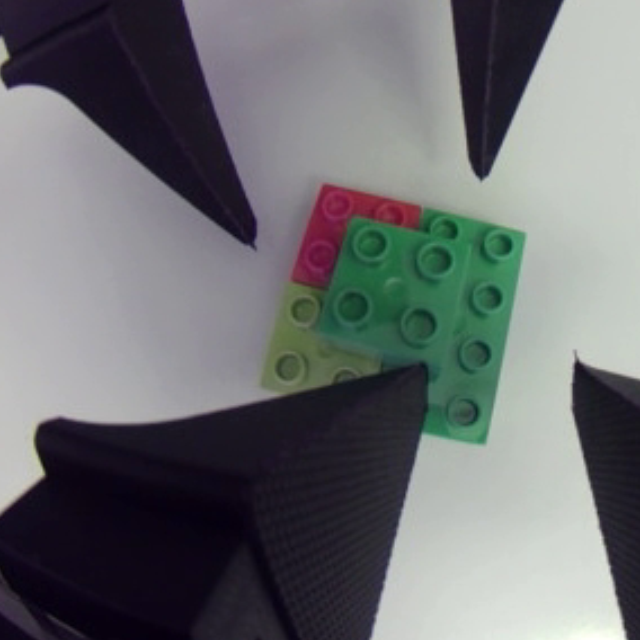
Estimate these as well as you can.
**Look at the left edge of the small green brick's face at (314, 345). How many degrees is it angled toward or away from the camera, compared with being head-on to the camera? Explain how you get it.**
Normal (right, down, forward): (-0.18, -0.24, -0.95)
Result: 11 degrees away

